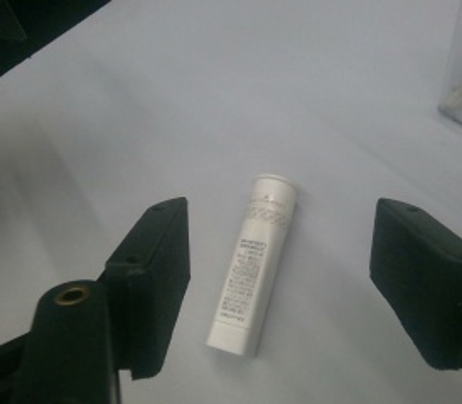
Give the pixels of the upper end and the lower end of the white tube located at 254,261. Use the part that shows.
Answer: 278,176 and 228,351
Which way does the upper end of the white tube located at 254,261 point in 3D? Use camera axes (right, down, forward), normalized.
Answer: x=0.29, y=-0.89, z=0.34
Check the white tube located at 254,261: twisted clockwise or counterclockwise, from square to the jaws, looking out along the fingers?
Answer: clockwise
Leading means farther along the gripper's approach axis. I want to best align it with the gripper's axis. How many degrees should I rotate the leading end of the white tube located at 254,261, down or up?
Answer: turn it 51 deg down
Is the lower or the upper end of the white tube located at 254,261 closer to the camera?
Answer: lower
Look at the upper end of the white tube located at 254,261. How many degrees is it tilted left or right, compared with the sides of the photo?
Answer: 16 deg right
